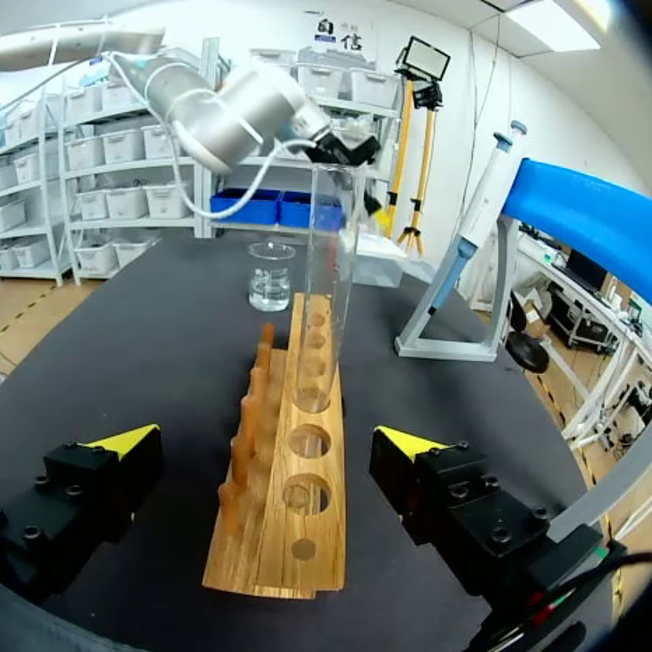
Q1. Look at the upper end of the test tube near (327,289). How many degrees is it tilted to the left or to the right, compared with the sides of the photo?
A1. right by 7°

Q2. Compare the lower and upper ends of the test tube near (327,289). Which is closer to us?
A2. upper

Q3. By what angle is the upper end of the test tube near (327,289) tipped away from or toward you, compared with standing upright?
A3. away by 4°

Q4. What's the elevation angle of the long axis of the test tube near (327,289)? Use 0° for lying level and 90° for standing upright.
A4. 86°

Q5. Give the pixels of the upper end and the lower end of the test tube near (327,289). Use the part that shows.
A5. (340,165) and (308,412)

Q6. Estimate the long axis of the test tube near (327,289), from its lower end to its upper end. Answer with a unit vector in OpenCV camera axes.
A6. (0.13, -0.87, -0.47)

